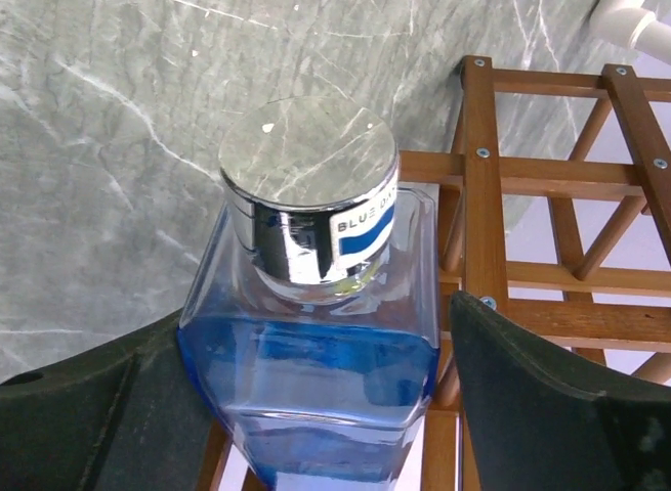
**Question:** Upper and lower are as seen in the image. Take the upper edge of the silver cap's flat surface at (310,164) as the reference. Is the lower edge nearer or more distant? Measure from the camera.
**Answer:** Nearer.

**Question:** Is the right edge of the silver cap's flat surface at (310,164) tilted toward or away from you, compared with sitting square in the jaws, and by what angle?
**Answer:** 4 degrees away from me.

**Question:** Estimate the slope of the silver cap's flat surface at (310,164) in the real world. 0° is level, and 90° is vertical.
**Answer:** 85 degrees.

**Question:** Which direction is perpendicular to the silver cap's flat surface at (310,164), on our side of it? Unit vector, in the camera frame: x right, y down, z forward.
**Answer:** x=0.02, y=-0.57, z=-0.82

